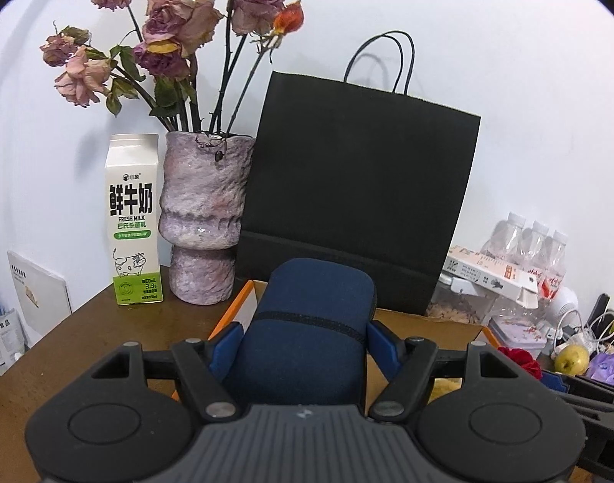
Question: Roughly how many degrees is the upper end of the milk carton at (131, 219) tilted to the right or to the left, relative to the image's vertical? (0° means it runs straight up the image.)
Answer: 1° left.

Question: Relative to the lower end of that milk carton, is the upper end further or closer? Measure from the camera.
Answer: Closer.

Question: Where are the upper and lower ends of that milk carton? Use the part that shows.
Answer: (135, 134) and (138, 305)

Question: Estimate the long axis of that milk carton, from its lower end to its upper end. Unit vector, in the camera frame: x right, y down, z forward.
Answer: [0.15, -0.94, -0.29]

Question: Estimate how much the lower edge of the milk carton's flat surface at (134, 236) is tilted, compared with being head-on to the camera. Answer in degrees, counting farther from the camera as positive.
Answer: 19

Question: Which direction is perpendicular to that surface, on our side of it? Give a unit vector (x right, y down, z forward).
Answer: [0.50, 0.35, -0.79]

